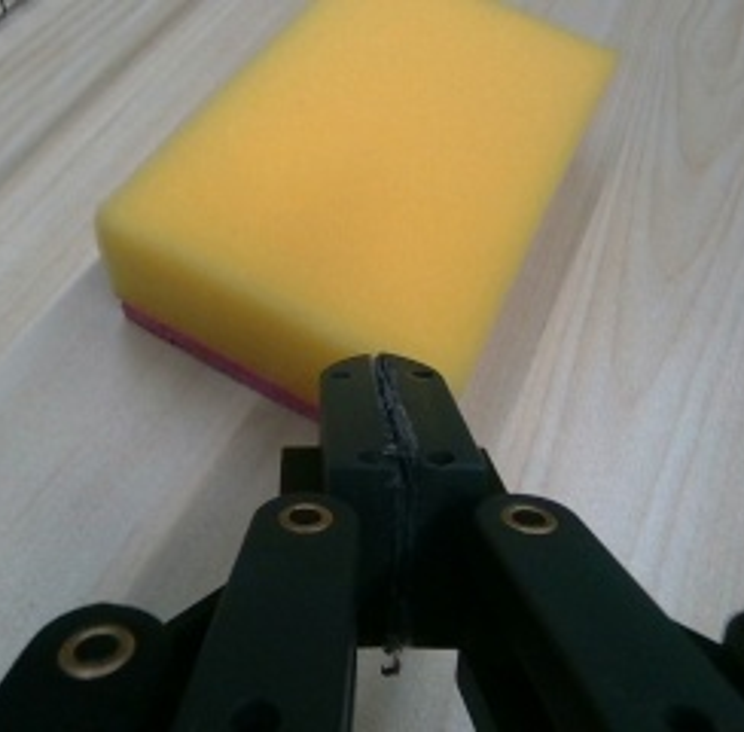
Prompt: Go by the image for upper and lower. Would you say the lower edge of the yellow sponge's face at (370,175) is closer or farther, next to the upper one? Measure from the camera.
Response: Closer

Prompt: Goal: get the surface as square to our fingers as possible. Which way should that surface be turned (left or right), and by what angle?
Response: Turn it 9° left

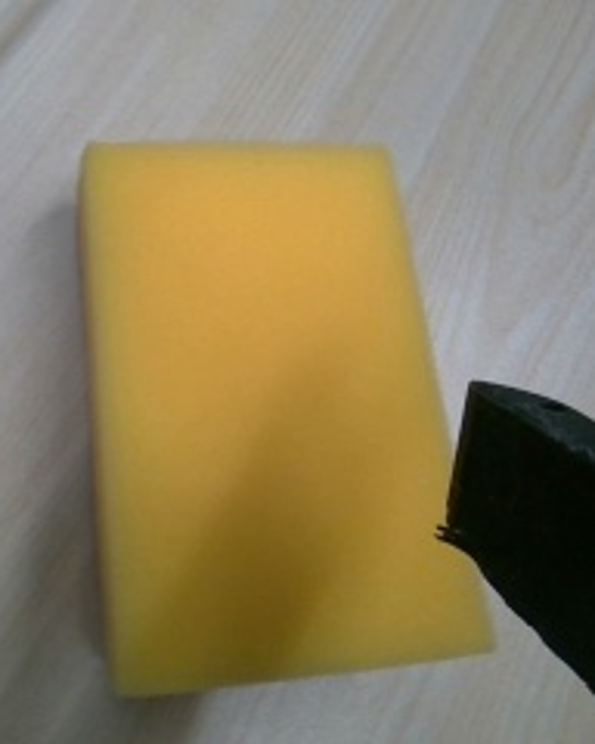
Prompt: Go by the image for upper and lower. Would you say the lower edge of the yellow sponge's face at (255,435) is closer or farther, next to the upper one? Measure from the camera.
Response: Closer

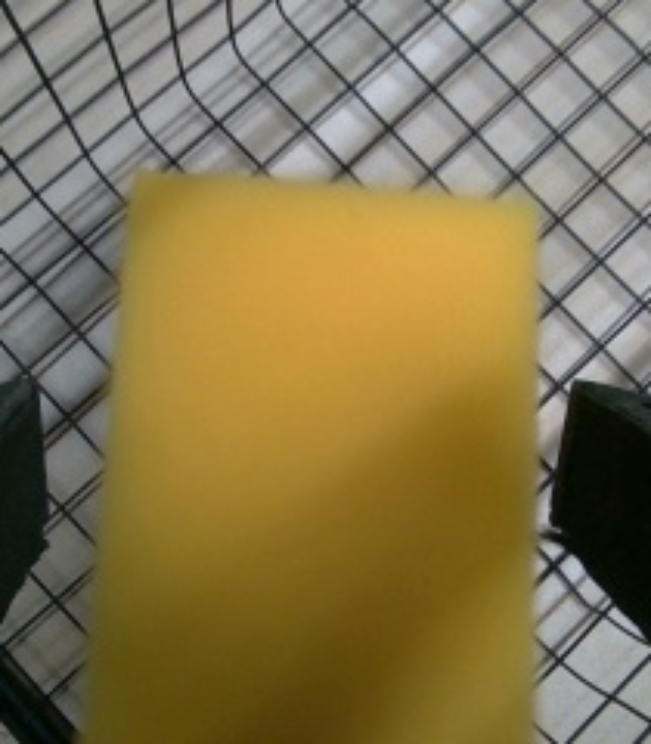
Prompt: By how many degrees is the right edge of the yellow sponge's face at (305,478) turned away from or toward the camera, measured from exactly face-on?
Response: 7° away

